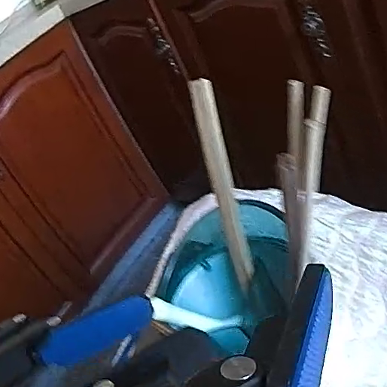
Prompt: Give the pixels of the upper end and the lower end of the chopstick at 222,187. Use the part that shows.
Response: 199,78 and 251,293

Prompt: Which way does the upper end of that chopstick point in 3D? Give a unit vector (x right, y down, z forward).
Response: [-0.24, -0.94, -0.24]

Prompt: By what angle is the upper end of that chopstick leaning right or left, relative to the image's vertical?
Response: 13 degrees left.

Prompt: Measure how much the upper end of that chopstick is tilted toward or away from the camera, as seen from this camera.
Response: 15 degrees toward the camera.

